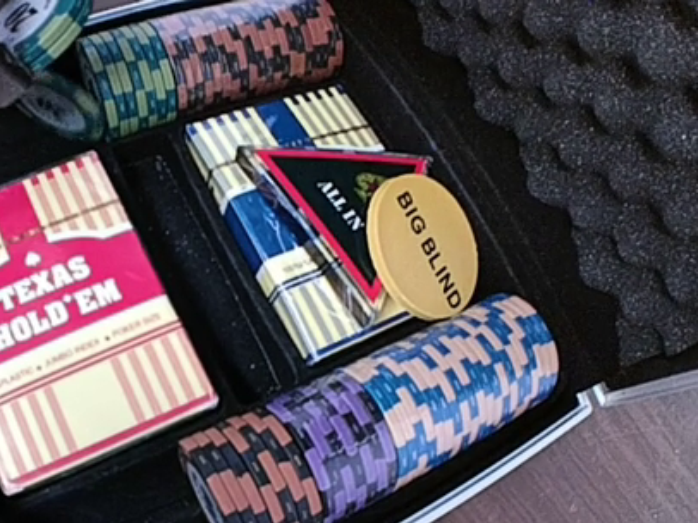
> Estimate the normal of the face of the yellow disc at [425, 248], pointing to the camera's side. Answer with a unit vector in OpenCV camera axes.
[0.59, -0.21, -0.78]
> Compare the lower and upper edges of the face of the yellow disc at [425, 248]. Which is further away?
Upper
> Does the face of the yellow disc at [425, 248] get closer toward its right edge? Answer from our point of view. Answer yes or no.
No
